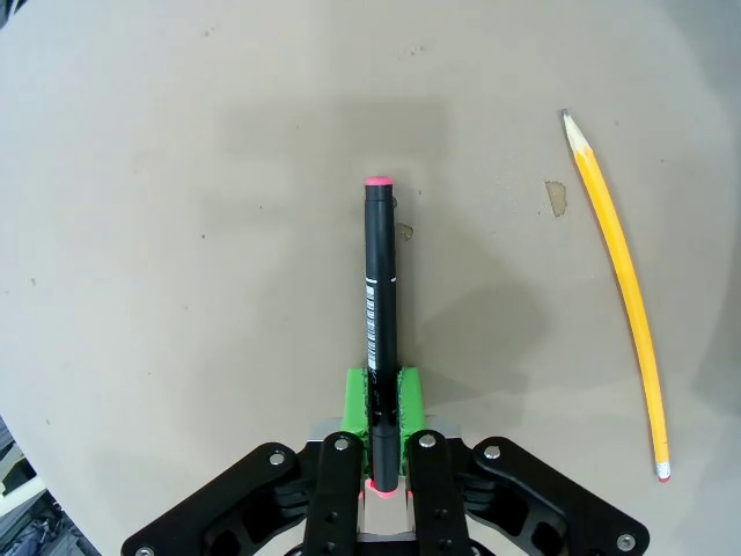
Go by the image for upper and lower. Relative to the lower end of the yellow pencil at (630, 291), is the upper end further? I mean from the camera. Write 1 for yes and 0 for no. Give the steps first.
Ends: upper (564, 110); lower (663, 482)
Axis, lower to upper (right, down, forward): x=-0.46, y=-0.87, z=-0.19
Result: 0
